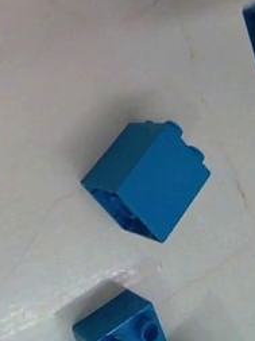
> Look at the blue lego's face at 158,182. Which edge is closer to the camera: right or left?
Left
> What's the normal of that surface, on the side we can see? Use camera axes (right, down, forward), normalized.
[0.52, 0.07, -0.85]
